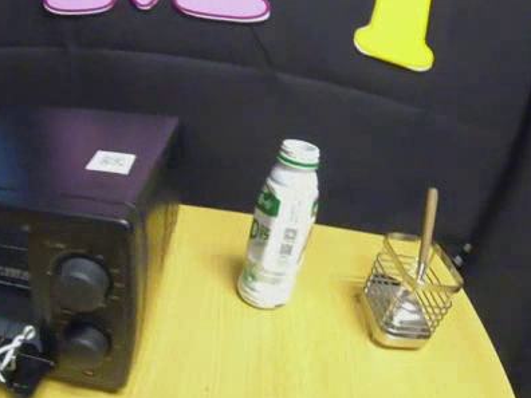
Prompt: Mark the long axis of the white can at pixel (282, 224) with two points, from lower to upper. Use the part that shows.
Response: (259, 307) and (299, 140)

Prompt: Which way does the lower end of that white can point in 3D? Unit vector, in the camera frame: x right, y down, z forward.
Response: [-0.17, 0.93, 0.32]

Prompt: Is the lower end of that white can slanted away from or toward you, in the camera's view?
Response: Away from me

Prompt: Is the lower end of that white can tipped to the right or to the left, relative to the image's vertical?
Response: To the left

